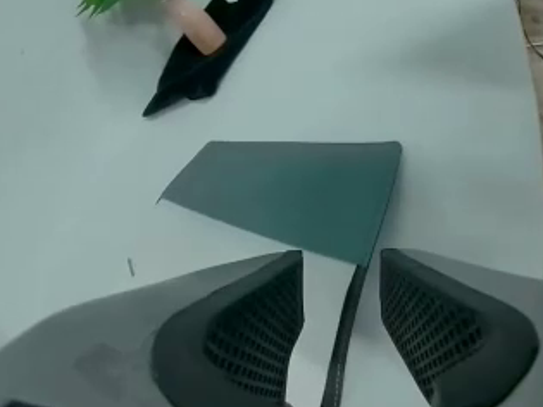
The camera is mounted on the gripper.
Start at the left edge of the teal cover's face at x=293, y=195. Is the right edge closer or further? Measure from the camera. Closer.
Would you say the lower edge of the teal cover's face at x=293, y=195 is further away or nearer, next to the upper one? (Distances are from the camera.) Nearer.
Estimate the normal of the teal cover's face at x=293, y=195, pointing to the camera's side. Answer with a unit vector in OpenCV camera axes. [-0.60, -0.38, -0.70]
